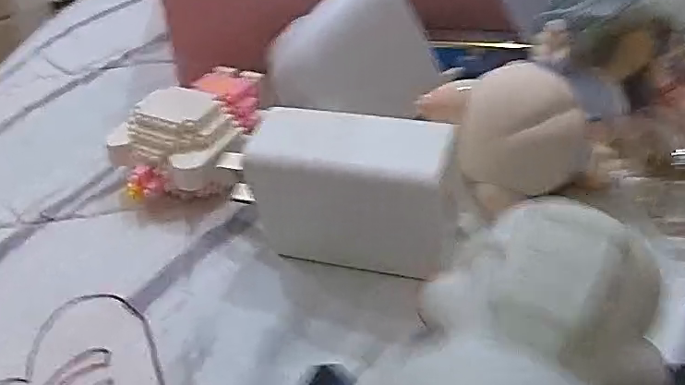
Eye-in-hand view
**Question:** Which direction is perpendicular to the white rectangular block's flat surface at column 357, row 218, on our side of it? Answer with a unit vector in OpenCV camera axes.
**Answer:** x=-0.34, y=0.61, z=-0.72

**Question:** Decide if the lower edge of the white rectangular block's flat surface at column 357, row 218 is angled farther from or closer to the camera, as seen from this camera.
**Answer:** Farther.

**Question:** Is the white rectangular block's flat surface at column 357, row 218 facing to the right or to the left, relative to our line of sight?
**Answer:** Left.

